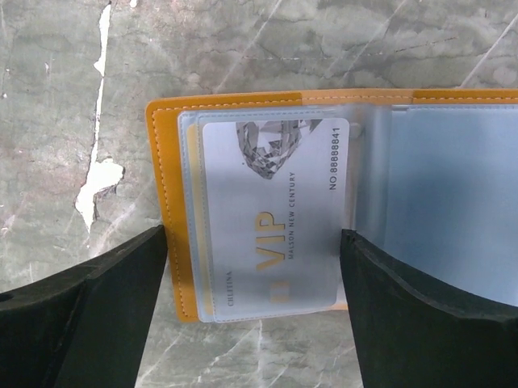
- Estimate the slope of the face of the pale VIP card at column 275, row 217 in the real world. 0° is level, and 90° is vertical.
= 1 deg
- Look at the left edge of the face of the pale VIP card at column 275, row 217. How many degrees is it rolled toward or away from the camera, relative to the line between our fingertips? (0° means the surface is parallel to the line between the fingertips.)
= toward by 4 deg
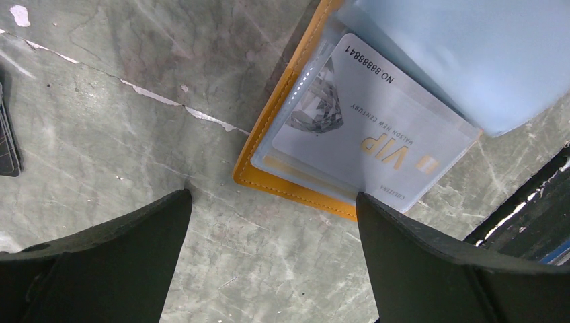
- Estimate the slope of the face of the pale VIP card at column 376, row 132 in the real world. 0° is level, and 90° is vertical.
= 2 deg
